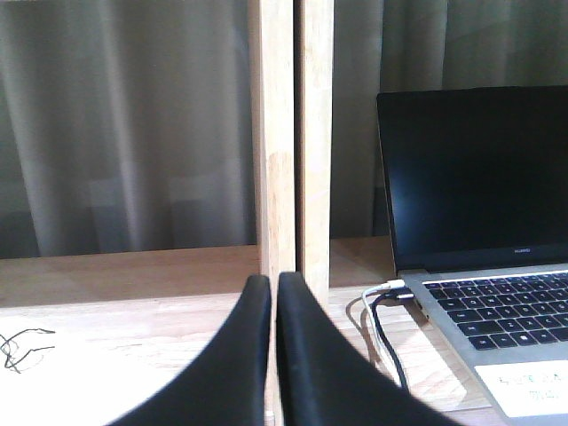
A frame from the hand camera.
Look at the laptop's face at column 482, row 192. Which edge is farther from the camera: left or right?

Right

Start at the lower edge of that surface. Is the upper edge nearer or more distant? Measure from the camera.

More distant

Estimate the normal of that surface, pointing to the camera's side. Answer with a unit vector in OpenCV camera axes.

x=0.10, y=-0.09, z=-0.99

